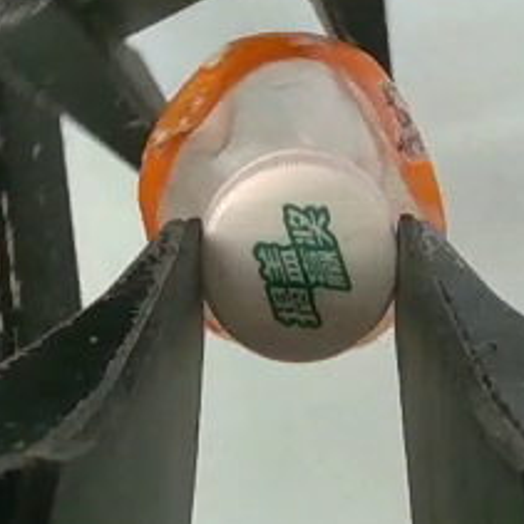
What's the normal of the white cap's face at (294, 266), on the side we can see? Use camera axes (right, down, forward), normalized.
[-0.04, 0.32, -0.94]
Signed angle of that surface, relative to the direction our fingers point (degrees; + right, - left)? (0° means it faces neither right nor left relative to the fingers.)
1
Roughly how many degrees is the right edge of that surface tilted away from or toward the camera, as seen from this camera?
1° toward.
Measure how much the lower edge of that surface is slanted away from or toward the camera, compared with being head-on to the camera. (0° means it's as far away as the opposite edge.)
19° away.
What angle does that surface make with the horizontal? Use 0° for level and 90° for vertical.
41°.
